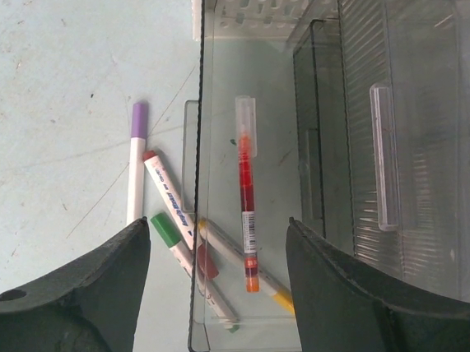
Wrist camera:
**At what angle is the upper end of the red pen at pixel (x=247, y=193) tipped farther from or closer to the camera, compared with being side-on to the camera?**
Farther by 2°

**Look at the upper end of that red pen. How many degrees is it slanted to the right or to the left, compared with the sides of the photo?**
Left by 2°

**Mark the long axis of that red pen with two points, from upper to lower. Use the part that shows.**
(x=244, y=96) and (x=250, y=292)

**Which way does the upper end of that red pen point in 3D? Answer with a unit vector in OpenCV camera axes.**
x=-0.03, y=-1.00, z=0.08

